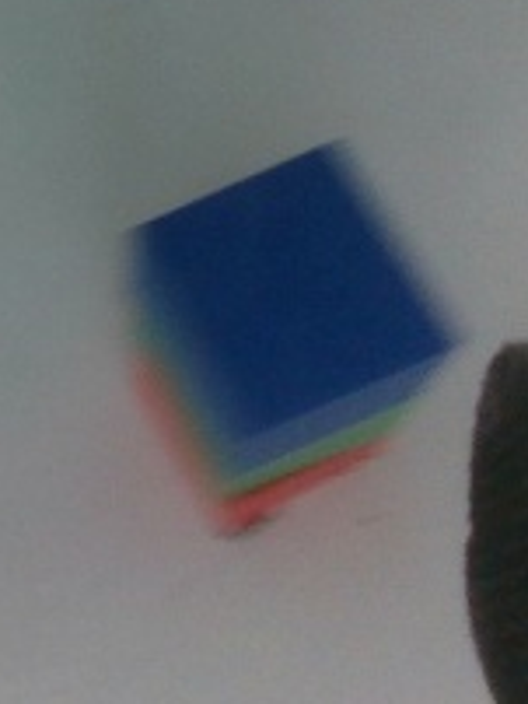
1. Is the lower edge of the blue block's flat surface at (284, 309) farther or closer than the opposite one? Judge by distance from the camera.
Closer
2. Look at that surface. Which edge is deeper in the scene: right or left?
Right
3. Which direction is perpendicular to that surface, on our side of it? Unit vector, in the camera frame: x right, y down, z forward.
[0.14, -0.20, -0.97]
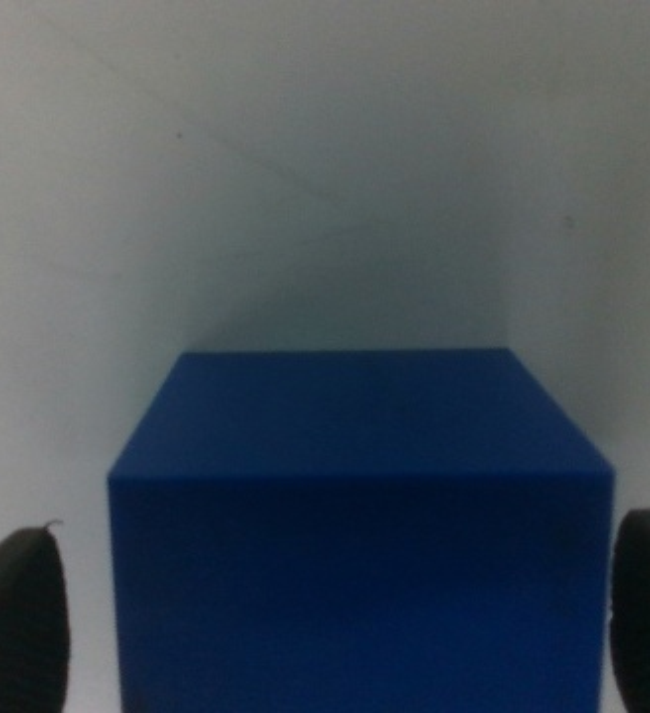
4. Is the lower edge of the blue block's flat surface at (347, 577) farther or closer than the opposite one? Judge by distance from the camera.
Farther
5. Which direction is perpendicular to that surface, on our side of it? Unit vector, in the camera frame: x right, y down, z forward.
[0.05, 0.22, -0.97]
